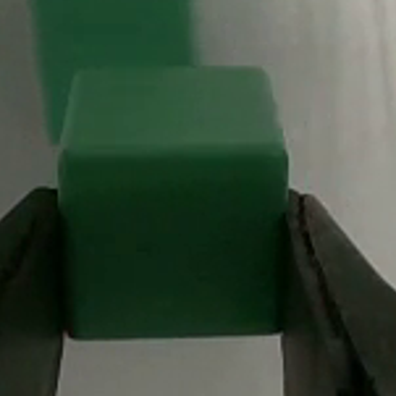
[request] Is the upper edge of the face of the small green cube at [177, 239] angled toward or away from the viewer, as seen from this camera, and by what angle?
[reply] Toward the viewer by 27 degrees
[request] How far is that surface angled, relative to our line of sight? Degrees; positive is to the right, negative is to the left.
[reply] 4
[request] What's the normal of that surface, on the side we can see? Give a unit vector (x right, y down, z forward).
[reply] [0.08, 0.42, -0.90]
